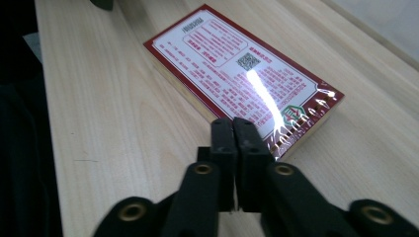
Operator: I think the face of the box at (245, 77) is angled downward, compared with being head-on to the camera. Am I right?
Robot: Nope
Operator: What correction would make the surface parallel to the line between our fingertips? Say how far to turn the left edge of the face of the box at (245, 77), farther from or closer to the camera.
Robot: Turn it closer to the camera by 7°
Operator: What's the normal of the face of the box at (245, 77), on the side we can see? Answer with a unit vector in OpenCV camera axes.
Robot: x=-0.12, y=-0.46, z=-0.88
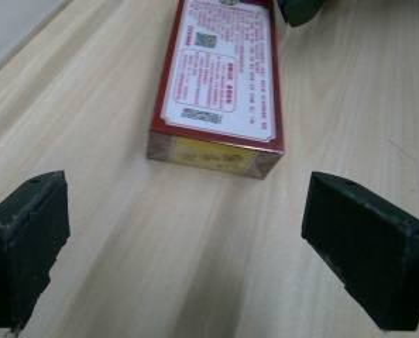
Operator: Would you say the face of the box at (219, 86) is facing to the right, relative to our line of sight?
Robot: Yep
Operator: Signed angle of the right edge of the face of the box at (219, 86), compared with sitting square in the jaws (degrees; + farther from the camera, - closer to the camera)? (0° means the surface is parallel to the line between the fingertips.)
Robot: 5
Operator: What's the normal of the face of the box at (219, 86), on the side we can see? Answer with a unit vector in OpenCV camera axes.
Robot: x=0.22, y=-0.51, z=-0.83
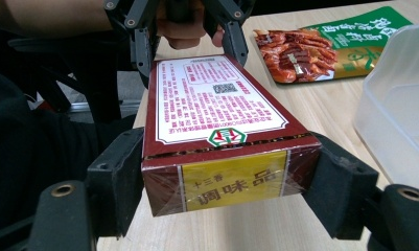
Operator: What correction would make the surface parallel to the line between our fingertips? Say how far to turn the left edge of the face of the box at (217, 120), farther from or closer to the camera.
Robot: Turn it closer to the camera by 2°
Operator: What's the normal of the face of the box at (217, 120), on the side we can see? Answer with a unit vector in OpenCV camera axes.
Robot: x=0.01, y=-0.80, z=-0.60
